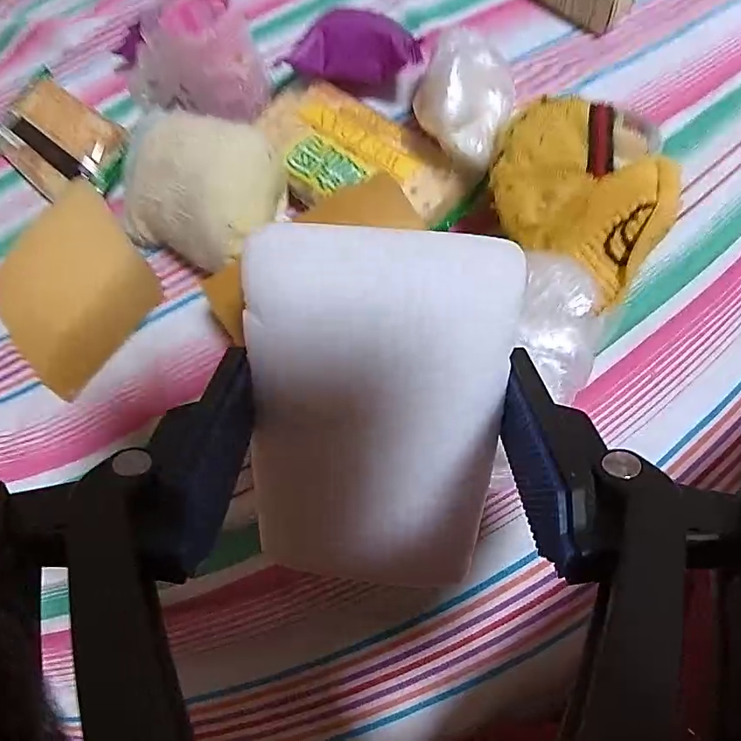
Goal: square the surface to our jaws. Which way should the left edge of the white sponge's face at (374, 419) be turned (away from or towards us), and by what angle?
turn it towards us by 6°
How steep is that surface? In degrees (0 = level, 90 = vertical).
40°
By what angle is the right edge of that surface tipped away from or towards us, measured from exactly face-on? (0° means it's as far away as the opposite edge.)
towards by 7°
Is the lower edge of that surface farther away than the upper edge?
yep
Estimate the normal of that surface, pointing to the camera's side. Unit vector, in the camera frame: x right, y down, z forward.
x=-0.12, y=0.47, z=-0.88
